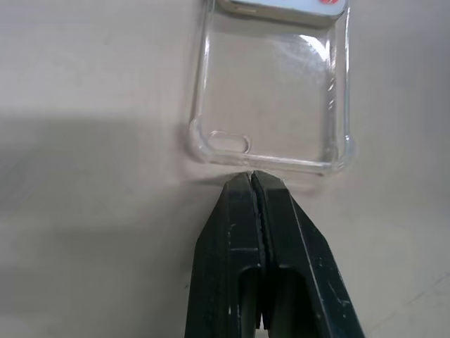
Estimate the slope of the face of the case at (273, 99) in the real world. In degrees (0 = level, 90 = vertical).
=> 2°
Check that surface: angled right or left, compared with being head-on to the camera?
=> Right
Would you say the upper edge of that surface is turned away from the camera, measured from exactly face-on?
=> Yes
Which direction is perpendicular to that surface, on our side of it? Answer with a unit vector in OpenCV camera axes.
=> x=0.11, y=-0.19, z=-0.97
